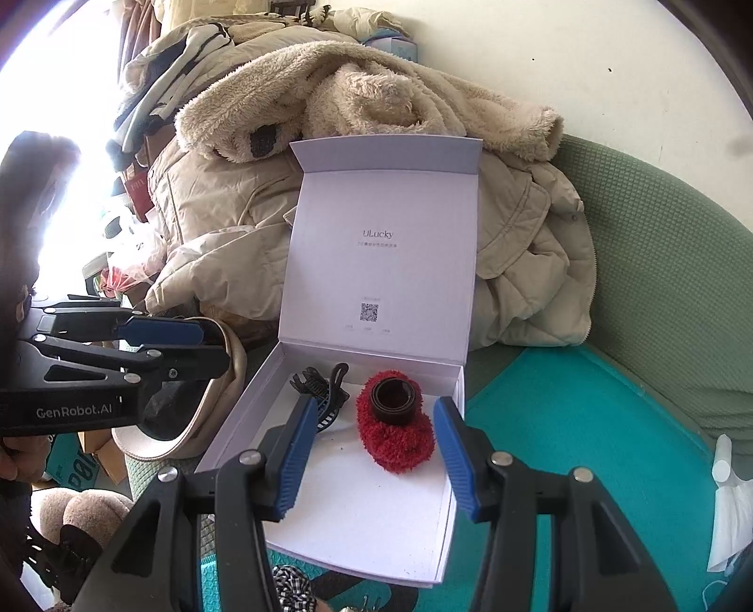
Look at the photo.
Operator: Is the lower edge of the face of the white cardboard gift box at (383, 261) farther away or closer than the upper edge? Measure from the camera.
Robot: closer
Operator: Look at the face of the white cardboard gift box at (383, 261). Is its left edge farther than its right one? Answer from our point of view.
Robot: yes
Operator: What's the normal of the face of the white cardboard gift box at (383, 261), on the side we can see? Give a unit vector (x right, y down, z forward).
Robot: (-0.20, -0.08, -0.98)
